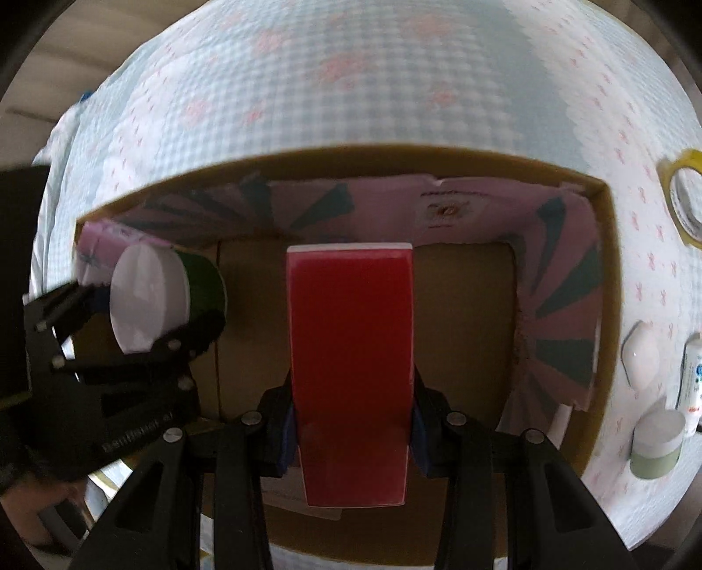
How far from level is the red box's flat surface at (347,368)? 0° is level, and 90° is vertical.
9°
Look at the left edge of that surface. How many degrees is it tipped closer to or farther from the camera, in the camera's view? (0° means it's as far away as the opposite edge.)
4° farther
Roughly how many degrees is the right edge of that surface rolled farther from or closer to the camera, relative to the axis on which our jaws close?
3° closer
